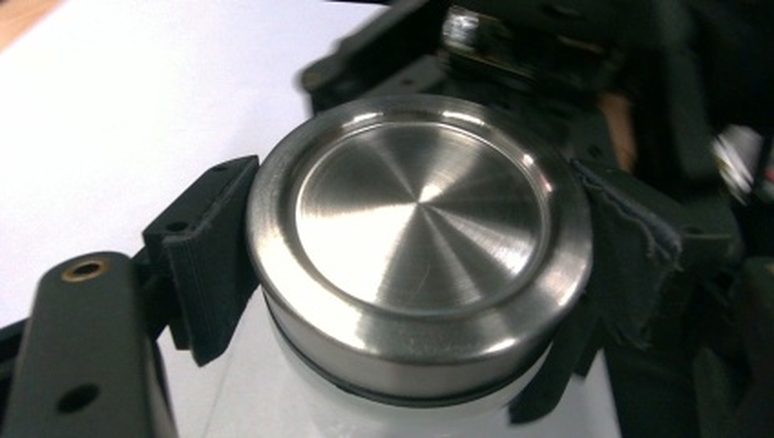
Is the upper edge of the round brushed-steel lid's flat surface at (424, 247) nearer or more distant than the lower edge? More distant
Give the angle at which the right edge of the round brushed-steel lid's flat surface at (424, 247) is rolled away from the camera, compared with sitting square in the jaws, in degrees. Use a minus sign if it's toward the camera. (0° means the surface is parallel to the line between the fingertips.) 0
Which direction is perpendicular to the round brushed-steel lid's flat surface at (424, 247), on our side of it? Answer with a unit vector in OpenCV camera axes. (0.01, -0.54, -0.84)
